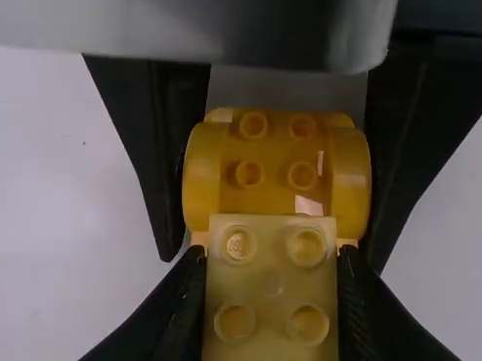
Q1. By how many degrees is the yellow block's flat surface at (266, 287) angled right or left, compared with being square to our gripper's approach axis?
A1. left by 2 degrees

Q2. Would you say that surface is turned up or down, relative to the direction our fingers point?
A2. up

